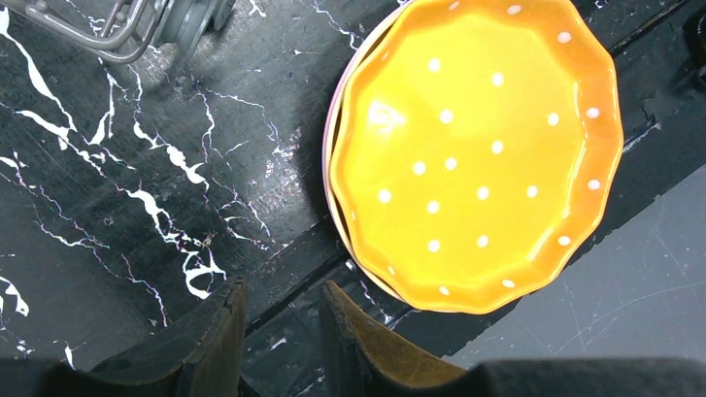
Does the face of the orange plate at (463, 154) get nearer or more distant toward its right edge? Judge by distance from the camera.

More distant.

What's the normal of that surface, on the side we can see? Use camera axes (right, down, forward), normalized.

[0.36, 0.12, -0.92]

